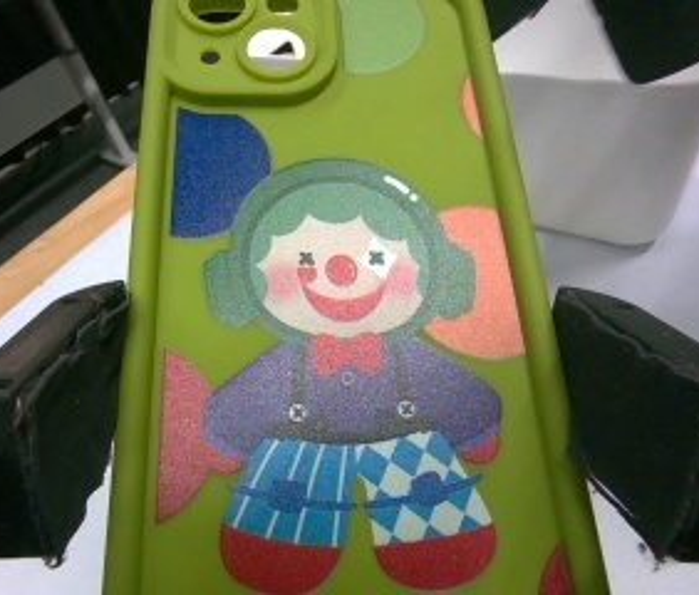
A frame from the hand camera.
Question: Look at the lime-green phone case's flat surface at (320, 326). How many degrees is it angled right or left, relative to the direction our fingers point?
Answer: Right by 1°.

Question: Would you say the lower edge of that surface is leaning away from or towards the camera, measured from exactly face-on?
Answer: Towards the camera.

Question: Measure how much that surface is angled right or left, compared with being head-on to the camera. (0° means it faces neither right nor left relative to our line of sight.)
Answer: Right by 5°.

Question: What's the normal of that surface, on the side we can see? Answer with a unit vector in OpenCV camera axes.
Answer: [0.12, -0.34, -0.93]

